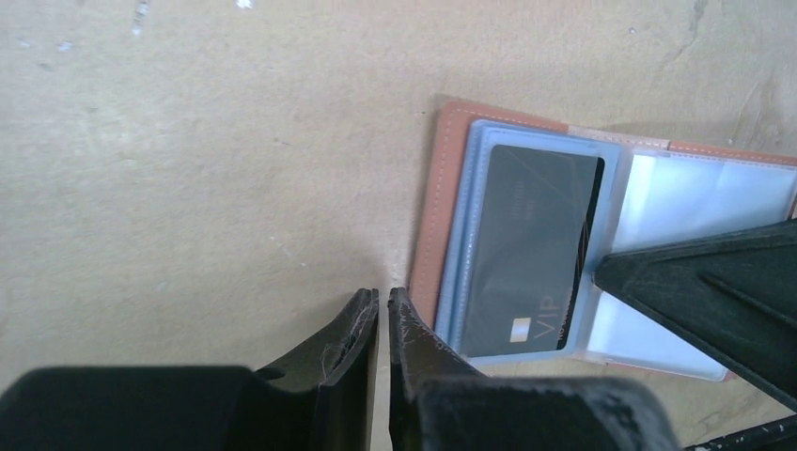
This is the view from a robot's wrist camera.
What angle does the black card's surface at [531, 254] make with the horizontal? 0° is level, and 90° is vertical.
2°

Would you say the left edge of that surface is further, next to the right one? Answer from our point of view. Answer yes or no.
no

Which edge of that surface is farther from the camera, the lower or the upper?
lower

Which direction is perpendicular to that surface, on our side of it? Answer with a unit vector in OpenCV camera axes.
[0.24, 0.22, -0.95]

